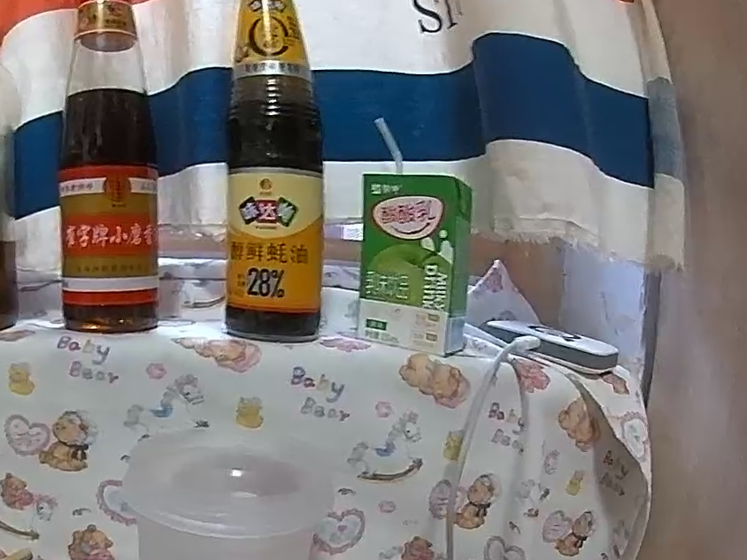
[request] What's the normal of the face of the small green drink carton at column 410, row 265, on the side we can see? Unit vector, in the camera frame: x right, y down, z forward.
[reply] x=-0.42, y=-0.02, z=-0.91
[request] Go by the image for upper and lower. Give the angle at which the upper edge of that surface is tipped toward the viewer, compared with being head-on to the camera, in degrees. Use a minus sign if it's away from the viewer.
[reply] -3
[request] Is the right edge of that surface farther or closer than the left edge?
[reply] closer
